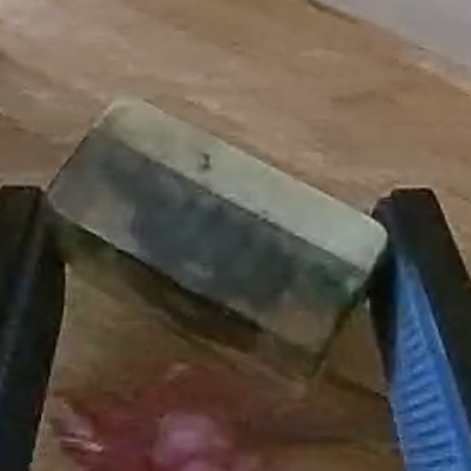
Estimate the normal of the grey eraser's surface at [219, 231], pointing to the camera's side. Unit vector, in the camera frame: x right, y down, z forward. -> [-0.11, -0.14, -0.98]
